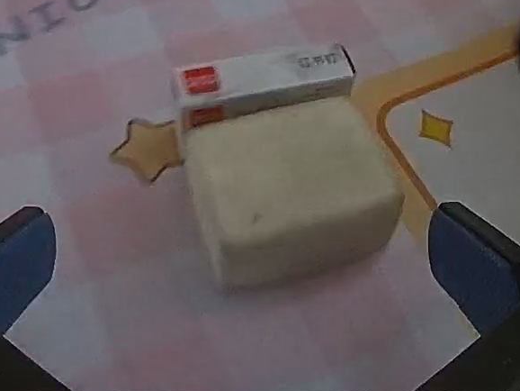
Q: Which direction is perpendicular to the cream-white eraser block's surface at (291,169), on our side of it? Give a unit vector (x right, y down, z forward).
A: [0.05, -0.50, -0.86]
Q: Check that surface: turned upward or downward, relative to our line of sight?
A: upward
